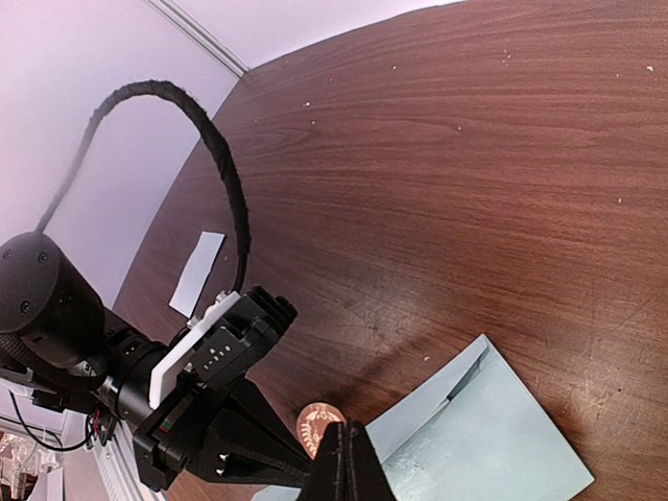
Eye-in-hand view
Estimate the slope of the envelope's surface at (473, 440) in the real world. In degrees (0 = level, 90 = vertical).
0 degrees
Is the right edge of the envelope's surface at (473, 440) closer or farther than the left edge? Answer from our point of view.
Closer
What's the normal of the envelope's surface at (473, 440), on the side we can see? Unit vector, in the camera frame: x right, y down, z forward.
[-0.59, -0.43, -0.68]
